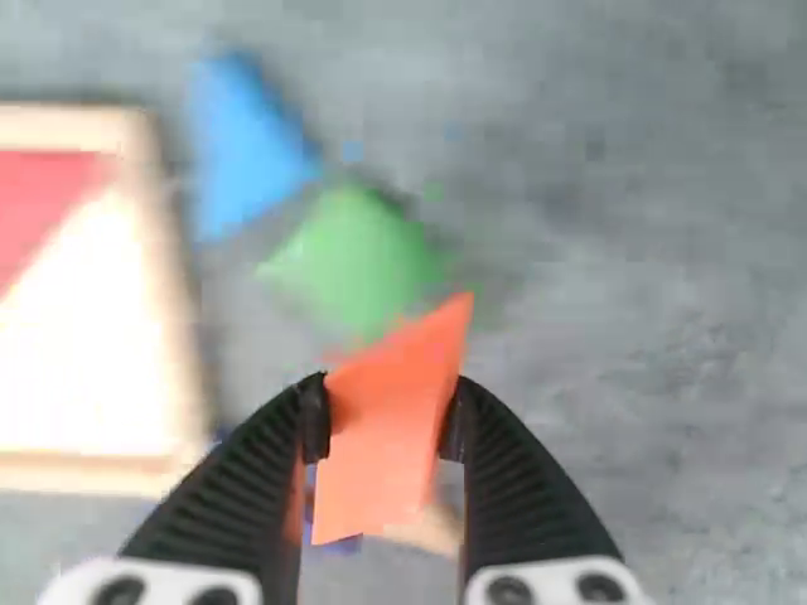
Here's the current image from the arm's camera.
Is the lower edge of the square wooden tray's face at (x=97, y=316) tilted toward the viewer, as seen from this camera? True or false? false
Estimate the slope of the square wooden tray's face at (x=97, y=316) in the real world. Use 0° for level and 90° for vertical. 3°
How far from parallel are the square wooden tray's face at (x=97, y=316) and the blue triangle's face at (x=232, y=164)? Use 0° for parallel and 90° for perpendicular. 10°
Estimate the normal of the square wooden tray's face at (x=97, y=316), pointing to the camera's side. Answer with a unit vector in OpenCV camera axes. x=-0.06, y=0.46, z=-0.89
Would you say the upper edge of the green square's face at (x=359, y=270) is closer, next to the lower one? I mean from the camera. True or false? true
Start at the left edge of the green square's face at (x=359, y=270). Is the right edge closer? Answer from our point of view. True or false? true
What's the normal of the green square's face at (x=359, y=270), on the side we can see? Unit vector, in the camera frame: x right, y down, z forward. x=-0.19, y=0.45, z=-0.88
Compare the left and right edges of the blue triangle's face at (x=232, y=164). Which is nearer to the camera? right
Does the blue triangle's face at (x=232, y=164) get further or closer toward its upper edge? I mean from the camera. closer
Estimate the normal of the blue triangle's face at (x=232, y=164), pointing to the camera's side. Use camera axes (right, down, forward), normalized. x=-0.21, y=0.38, z=-0.90
